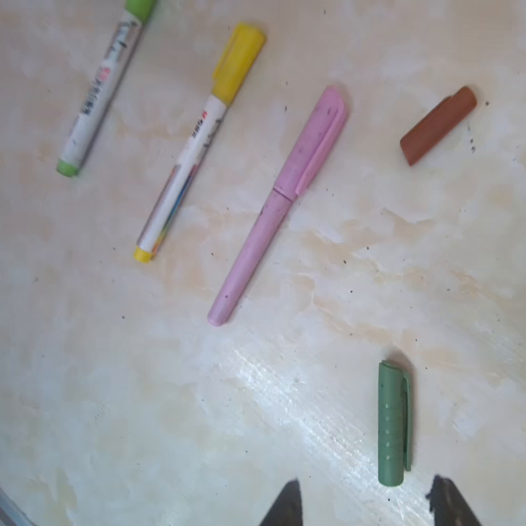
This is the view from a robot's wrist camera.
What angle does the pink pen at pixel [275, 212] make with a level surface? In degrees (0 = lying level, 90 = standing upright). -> 2 degrees
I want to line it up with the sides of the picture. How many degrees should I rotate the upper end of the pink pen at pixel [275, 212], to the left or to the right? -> turn it 29 degrees left
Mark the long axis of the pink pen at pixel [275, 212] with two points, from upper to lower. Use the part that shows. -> [341, 94] and [212, 324]
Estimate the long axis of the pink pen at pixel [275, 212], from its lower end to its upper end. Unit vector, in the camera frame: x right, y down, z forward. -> x=0.50, y=-0.83, z=-0.24
